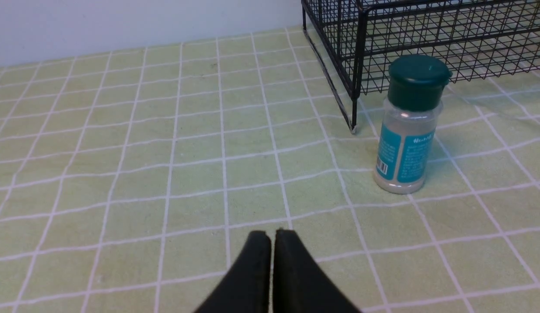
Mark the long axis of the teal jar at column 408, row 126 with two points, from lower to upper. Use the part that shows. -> column 393, row 192 and column 424, row 55
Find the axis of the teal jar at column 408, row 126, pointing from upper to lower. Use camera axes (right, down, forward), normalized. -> (0.05, 0.76, 0.65)
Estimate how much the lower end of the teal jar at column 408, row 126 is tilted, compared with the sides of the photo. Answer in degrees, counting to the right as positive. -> -13
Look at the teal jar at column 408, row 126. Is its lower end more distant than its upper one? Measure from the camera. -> yes
